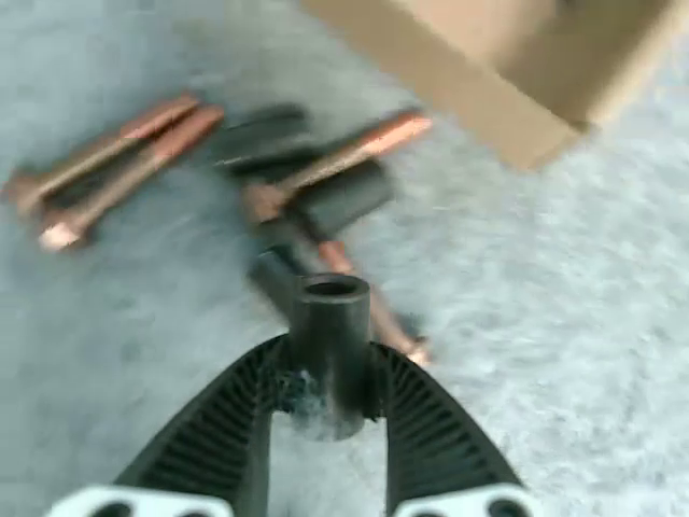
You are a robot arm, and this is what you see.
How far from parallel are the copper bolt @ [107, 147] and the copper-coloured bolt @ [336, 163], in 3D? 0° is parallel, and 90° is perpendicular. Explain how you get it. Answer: Ends: left [10, 203]; right [195, 97]
Axis, right to left (right, down, forward): (-0.83, 0.55, -0.13)
Other ends: right [428, 115]; left [247, 209]
Other axis, left to right: (0.87, -0.48, 0.12)
Result: 5°
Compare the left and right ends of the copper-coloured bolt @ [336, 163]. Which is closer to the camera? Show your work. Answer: Ends: left [247, 209]; right [428, 115]
Axis, right to left (right, down, forward): (-0.87, 0.48, -0.12)
Result: the left end
